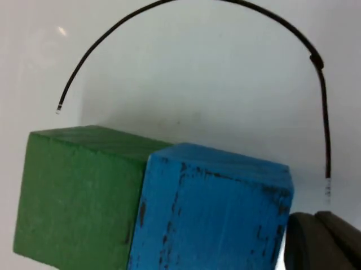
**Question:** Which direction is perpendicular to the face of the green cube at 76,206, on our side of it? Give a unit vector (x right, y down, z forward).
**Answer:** (-0.27, 0.05, -0.96)

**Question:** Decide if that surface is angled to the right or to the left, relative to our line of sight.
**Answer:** To the left

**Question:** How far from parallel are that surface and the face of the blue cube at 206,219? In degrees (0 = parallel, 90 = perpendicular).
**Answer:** 0°

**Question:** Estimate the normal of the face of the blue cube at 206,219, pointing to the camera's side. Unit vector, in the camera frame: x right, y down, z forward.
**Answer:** (-0.27, 0.04, -0.96)

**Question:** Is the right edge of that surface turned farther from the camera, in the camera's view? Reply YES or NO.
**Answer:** NO

